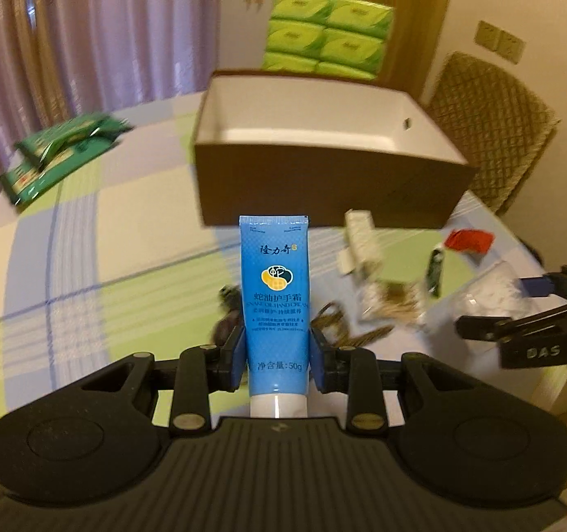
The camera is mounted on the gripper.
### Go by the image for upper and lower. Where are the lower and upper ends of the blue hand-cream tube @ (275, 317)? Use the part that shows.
(284, 418) and (267, 215)

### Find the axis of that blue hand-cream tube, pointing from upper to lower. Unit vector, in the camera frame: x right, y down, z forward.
(0.08, 0.99, -0.09)

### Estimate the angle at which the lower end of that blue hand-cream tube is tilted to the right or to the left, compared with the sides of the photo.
5° to the right

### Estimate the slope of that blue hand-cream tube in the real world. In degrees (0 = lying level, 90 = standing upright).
30°

